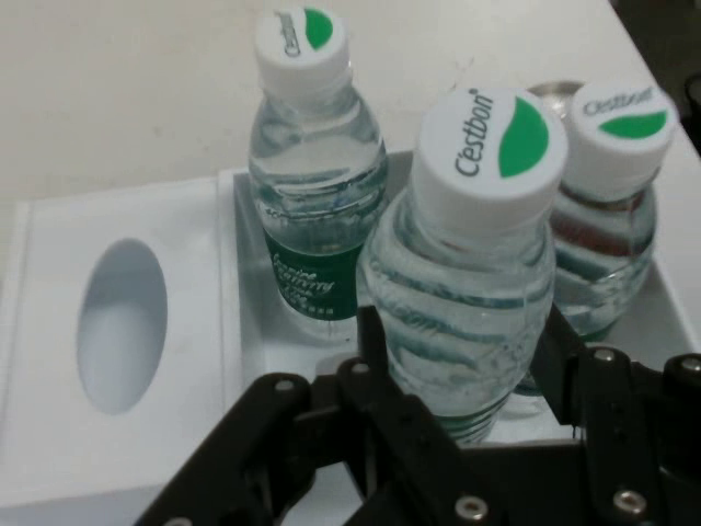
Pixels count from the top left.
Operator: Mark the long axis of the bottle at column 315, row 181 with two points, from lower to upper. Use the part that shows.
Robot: column 321, row 342 and column 307, row 7
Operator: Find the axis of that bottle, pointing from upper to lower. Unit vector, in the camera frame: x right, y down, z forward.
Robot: x=-0.01, y=0.66, z=0.75
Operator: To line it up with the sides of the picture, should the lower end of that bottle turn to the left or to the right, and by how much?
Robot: Turn it 2 degrees left.
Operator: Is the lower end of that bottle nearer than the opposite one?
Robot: No.
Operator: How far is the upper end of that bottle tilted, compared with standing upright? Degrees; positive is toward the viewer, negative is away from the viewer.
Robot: -8
